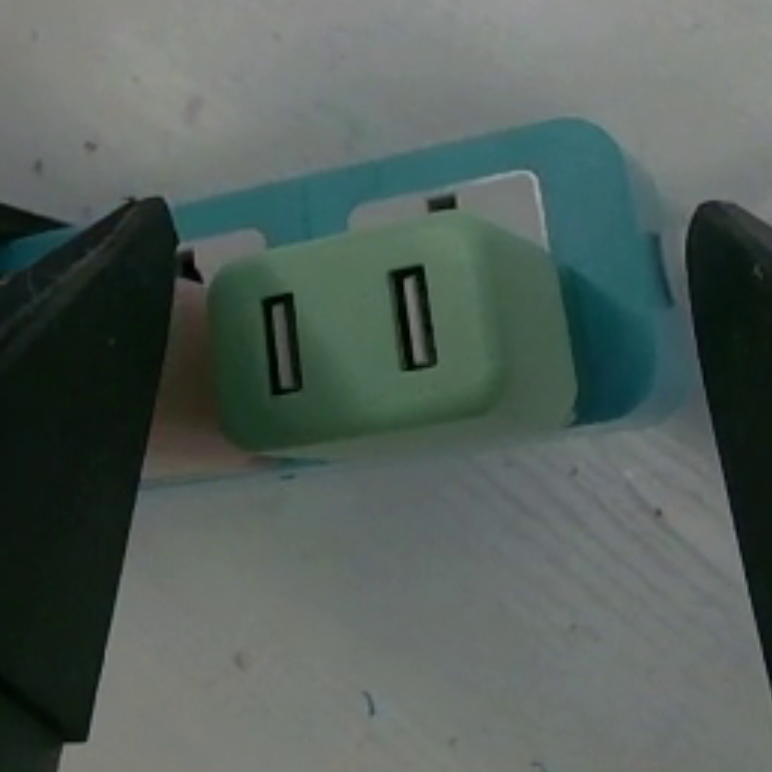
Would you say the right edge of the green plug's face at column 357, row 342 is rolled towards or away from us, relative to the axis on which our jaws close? Towards
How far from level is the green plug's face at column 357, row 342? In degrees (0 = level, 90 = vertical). 5 degrees
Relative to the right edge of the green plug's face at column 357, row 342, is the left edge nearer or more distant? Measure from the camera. More distant
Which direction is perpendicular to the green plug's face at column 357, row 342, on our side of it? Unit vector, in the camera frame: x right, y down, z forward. [-0.35, 0.05, -0.94]
